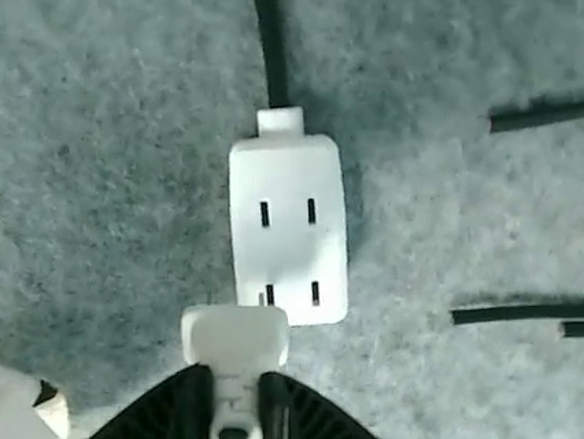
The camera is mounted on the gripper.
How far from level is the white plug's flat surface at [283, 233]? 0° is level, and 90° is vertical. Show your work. Normal (right, down, forward): [0.10, 0.24, -0.97]
Up: [0.12, 0.31, -0.94]
Result: 4°.
